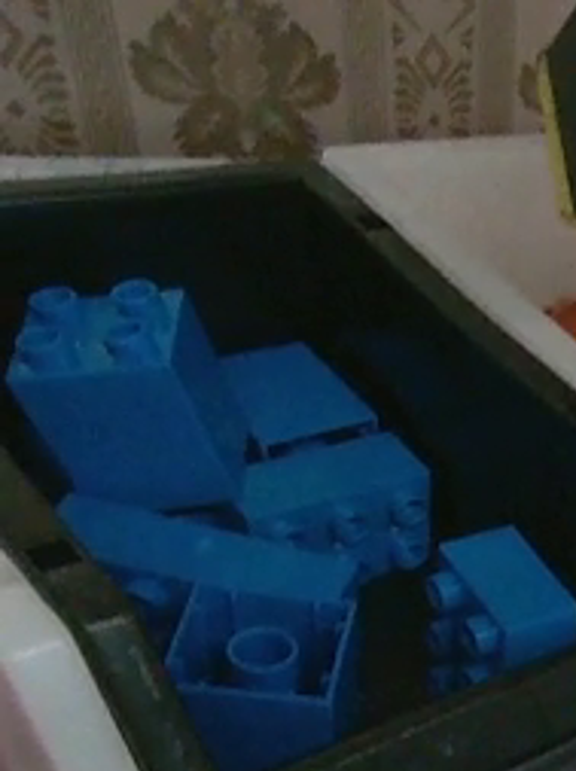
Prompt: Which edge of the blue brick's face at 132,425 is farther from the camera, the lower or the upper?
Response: lower

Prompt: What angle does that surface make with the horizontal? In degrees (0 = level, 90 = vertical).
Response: 88 degrees

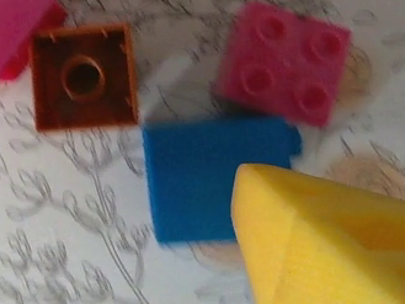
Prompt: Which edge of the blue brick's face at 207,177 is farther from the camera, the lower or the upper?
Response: lower

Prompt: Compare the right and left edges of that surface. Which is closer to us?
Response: left

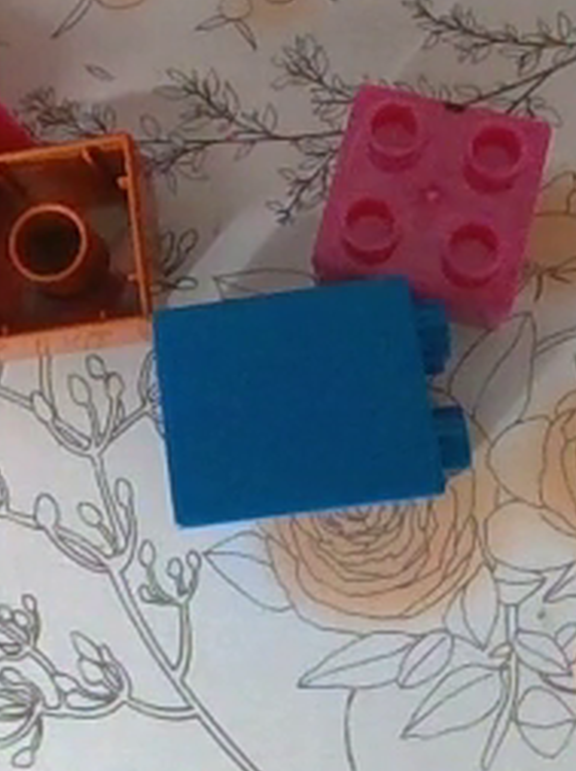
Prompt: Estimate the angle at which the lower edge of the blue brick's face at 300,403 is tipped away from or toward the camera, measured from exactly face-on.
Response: 6 degrees toward

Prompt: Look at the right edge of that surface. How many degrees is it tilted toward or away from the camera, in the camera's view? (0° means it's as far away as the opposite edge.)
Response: 3 degrees toward

